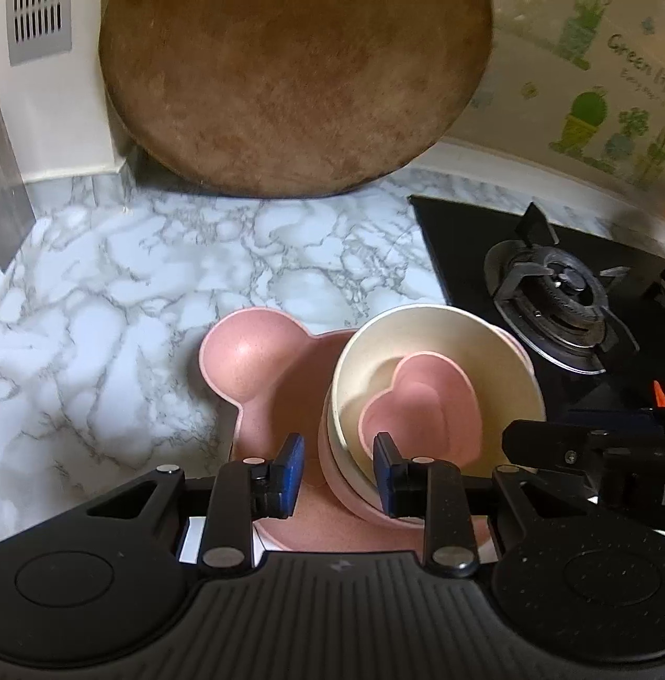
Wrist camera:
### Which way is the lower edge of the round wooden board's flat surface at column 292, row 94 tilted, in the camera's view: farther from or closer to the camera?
farther

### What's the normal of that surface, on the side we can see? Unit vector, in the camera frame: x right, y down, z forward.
[0.19, 0.84, -0.51]

